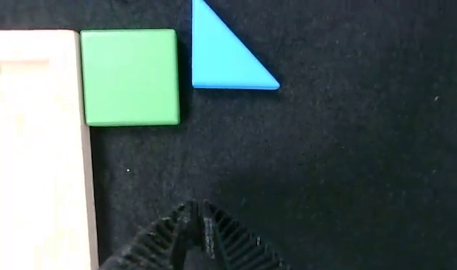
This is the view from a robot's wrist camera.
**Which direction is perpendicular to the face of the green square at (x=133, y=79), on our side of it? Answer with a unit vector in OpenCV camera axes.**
[0.06, 0.00, -1.00]

